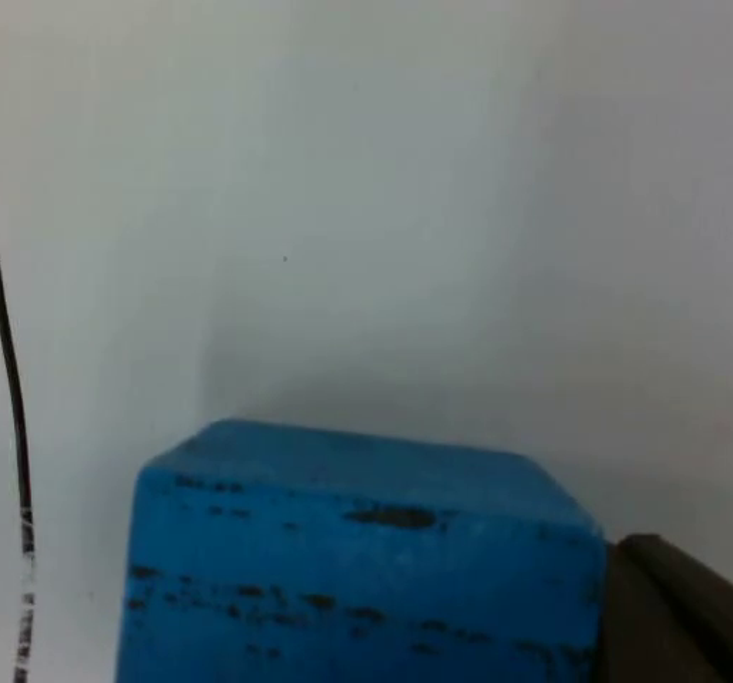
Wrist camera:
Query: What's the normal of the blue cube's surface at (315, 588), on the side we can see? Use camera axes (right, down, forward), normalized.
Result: (-0.07, -0.10, -0.99)
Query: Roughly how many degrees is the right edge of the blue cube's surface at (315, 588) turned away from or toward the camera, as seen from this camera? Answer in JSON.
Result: {"direction": "toward", "degrees": 7}
